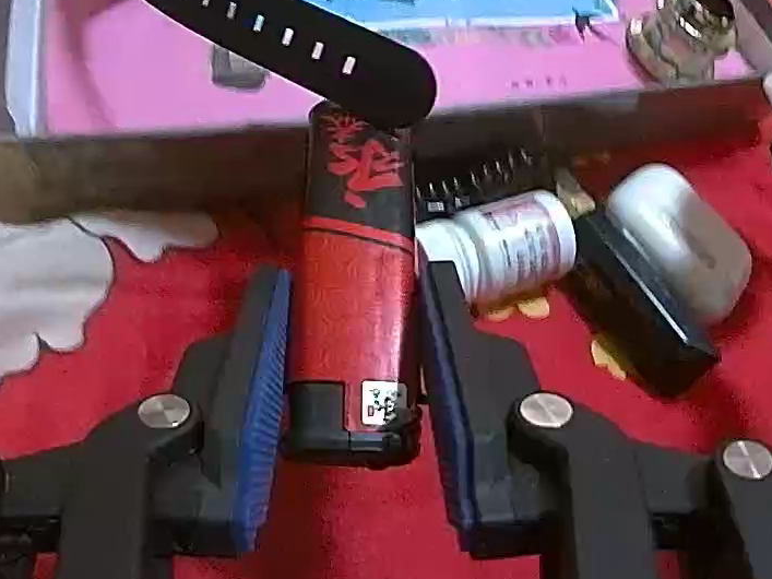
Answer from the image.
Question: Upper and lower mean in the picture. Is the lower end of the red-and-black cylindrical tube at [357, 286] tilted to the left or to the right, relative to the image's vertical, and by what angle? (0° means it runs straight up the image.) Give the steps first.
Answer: Ends: lower [347, 465]; upper [366, 106]
Result: 3 degrees to the left

